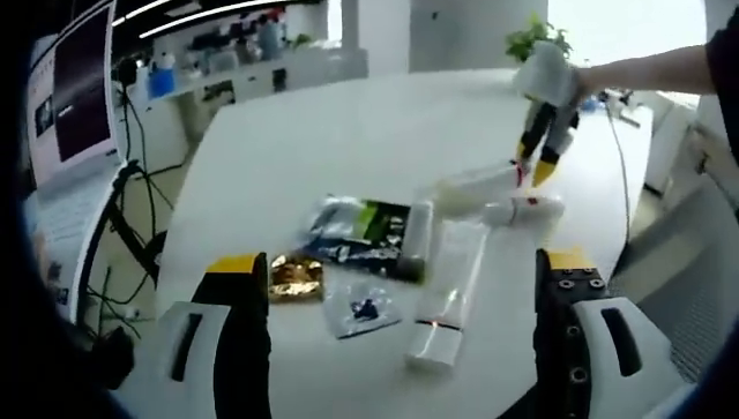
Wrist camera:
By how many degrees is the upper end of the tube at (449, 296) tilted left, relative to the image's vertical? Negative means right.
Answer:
-17
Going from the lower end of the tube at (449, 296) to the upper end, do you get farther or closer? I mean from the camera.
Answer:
farther
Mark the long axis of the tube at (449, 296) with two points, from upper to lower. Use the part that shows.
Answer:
(468, 221) and (424, 368)
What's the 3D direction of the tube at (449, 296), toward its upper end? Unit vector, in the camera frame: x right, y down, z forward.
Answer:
(0.45, -0.53, 0.72)
